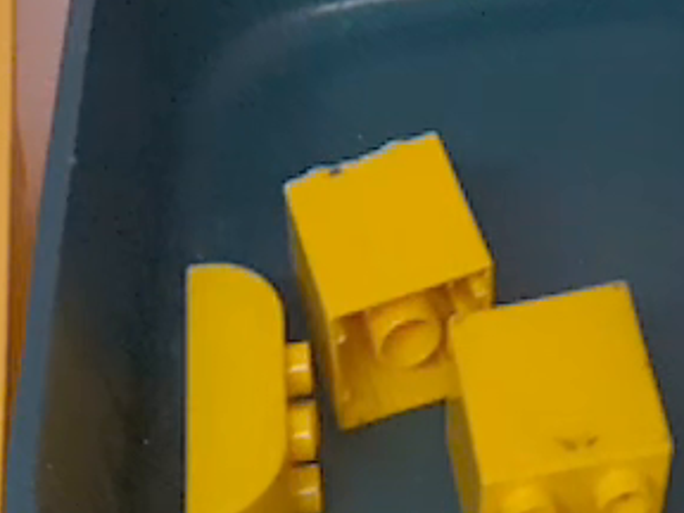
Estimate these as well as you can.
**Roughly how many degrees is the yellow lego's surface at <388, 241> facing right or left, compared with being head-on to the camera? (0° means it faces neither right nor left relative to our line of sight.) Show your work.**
Normal (right, down, forward): [-0.11, -0.72, -0.69]
Result: 7° left

